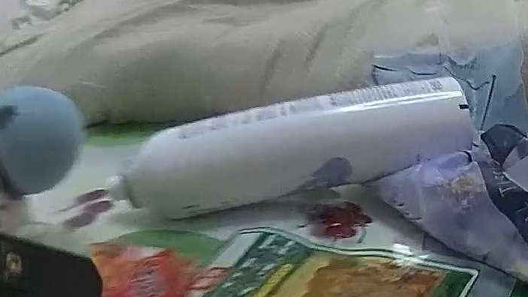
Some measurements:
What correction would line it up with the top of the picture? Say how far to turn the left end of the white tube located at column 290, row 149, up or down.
Turn it 12 deg up
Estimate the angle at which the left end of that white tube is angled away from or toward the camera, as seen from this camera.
2 deg away from the camera
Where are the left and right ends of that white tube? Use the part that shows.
column 112, row 193 and column 471, row 117
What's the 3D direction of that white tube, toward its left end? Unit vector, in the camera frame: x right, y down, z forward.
x=-0.97, y=0.21, z=0.08
